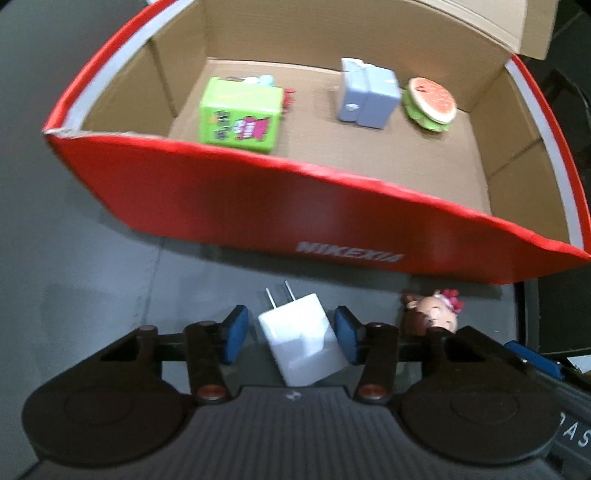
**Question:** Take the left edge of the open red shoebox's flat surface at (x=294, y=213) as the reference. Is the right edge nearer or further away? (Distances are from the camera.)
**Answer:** Nearer.

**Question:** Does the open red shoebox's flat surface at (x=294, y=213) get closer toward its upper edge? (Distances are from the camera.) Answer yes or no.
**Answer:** Yes.

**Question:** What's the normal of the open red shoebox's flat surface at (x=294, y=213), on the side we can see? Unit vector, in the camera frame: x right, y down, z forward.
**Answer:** (-0.15, 0.94, -0.32)

